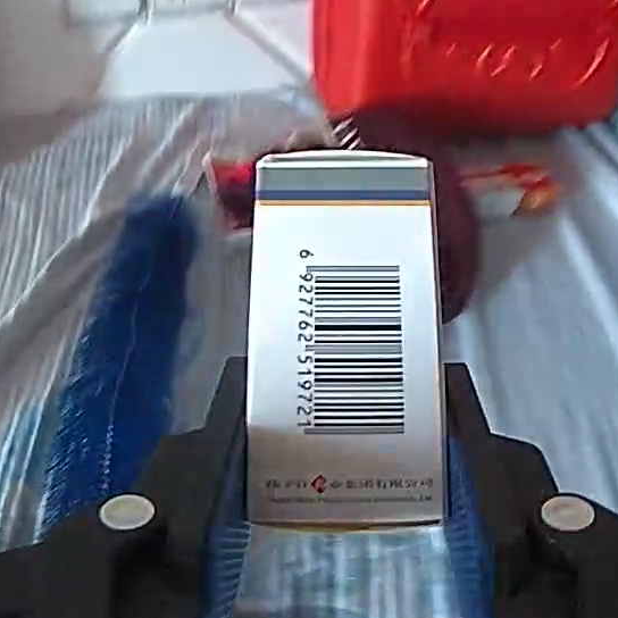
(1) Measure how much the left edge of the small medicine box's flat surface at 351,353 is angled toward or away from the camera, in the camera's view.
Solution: 0 degrees
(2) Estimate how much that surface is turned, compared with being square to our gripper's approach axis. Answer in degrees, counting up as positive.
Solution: 36
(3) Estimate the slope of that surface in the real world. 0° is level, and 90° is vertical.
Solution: 33 degrees
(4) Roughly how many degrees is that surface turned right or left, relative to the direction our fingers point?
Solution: left by 2 degrees
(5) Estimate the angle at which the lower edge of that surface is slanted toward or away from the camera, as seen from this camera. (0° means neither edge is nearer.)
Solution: toward the camera by 8 degrees
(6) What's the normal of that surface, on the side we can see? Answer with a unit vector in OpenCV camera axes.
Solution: x=-0.05, y=-0.20, z=-0.98
